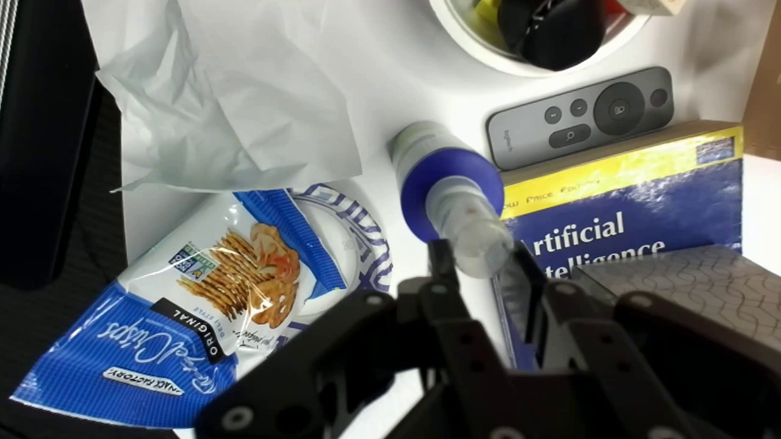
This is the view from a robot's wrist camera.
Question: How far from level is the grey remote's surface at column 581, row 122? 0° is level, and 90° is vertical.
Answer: 2 degrees.

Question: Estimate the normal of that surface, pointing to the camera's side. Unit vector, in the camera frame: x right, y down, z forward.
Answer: [0.04, 0.27, -0.96]

